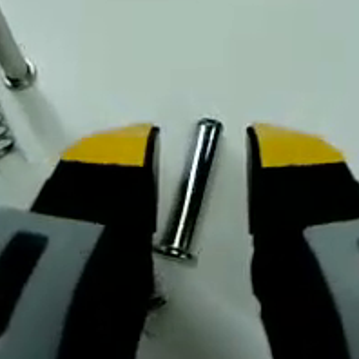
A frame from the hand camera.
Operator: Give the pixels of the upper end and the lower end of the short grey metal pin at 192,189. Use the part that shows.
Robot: 210,118 and 172,258
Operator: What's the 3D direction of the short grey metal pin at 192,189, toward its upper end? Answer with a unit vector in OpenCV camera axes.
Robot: (0.25, -0.90, 0.34)
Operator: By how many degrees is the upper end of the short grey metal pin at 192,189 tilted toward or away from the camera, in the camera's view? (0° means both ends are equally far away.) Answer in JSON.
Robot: {"direction": "away", "degrees": 20}
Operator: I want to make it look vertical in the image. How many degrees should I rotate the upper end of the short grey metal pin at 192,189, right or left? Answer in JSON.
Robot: {"turn": "left", "degrees": 15}
